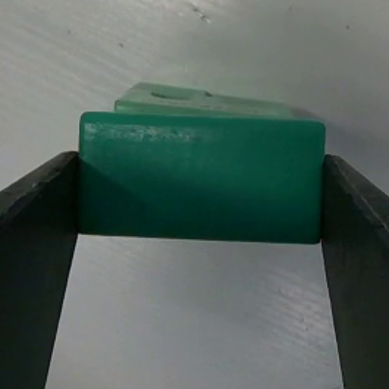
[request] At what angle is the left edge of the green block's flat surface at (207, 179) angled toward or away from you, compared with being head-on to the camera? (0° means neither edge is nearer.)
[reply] 2 degrees away from me
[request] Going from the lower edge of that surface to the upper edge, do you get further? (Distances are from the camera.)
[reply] no
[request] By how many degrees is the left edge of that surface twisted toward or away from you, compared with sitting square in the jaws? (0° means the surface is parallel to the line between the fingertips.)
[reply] 0 degrees
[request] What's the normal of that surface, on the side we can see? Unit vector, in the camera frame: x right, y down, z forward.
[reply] x=-0.05, y=0.20, z=-0.98
